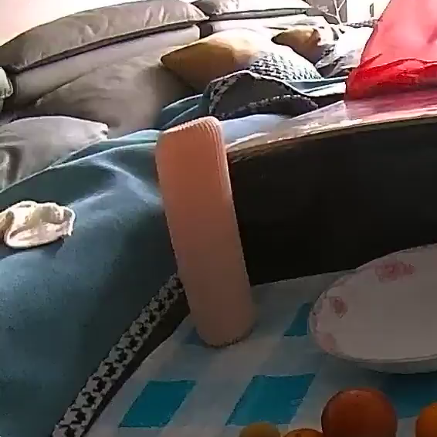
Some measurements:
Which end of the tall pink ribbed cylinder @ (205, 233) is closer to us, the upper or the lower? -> The upper end
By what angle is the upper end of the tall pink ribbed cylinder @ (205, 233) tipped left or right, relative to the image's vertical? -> 11 degrees left
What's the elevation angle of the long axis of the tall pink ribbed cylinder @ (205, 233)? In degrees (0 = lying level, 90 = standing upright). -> 85 degrees
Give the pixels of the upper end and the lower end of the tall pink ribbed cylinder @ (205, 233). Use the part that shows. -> (188, 122) and (231, 343)
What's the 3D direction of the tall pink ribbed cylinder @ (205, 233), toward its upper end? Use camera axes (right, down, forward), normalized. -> x=-0.24, y=-0.94, z=-0.23
